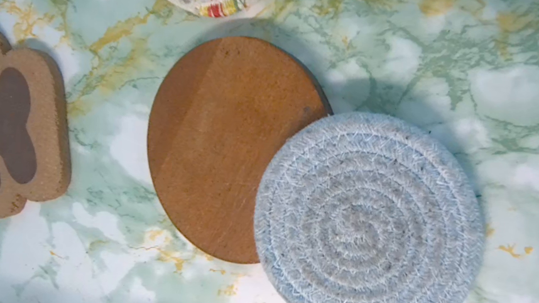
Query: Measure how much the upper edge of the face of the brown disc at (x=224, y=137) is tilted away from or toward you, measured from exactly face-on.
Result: Toward by 4 degrees
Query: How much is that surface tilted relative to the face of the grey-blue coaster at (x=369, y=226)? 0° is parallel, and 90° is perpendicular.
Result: 7 degrees
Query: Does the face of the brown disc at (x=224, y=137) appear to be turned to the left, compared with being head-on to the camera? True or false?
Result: True
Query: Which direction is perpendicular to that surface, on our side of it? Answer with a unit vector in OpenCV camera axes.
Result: x=-0.42, y=0.08, z=-0.90
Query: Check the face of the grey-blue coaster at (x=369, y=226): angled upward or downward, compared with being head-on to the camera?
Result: Down
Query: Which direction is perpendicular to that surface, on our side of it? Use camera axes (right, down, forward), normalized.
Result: x=-0.32, y=0.15, z=-0.94
